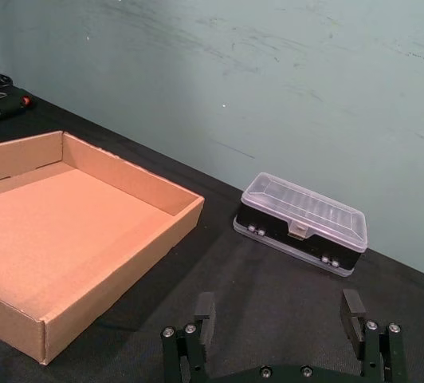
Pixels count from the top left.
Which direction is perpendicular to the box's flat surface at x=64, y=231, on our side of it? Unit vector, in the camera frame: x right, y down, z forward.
[0.25, -0.85, -0.47]
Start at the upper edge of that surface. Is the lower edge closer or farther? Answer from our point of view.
Closer.
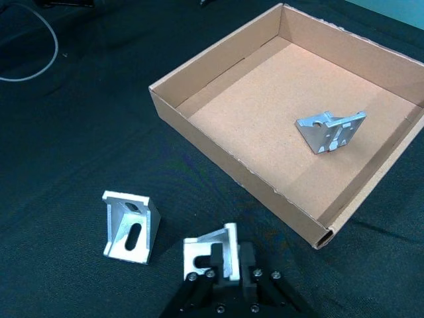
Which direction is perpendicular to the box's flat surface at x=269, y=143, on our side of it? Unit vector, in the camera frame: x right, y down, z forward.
[-0.04, -0.54, -0.84]
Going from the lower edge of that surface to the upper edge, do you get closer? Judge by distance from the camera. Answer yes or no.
No.
